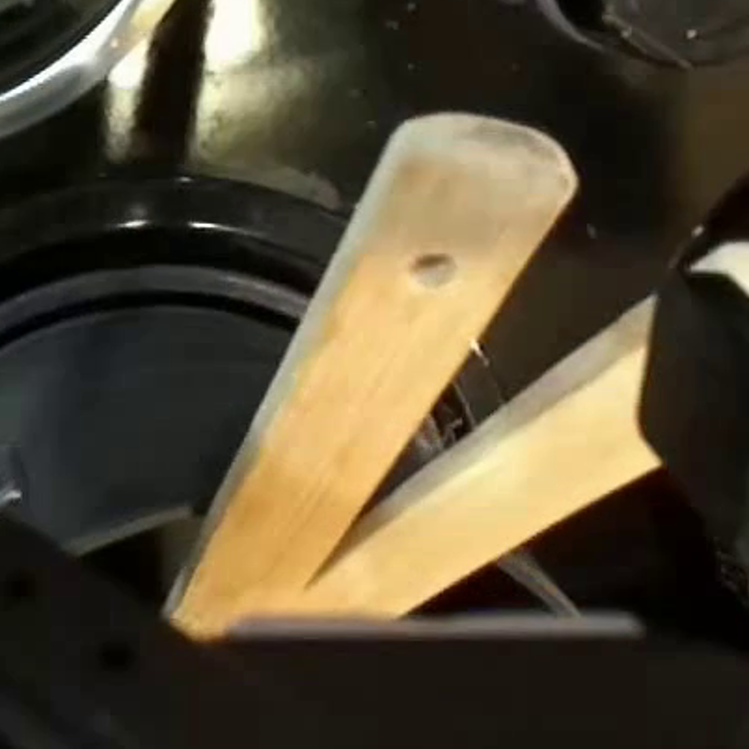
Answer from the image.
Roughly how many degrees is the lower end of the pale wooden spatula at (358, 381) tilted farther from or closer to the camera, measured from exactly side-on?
farther from the camera by 45 deg
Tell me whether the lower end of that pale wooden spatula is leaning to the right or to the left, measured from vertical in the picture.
to the left
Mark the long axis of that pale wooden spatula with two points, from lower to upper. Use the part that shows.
(205, 643) and (511, 119)
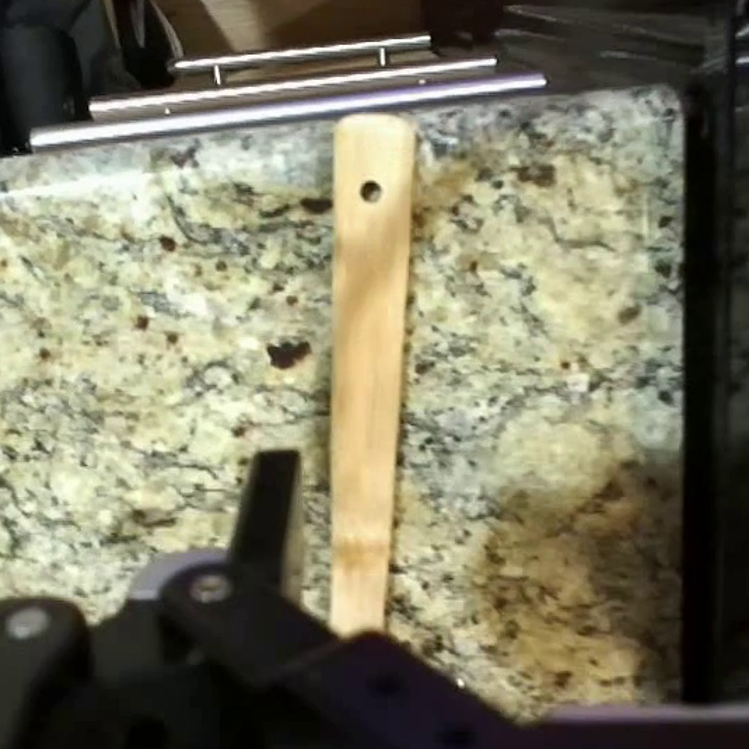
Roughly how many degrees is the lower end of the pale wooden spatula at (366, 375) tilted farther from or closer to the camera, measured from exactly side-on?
farther from the camera by 24 deg
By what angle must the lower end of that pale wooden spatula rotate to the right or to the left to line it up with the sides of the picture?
turn it to the right by 2 deg
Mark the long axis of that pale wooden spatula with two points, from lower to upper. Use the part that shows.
(358, 633) and (375, 115)
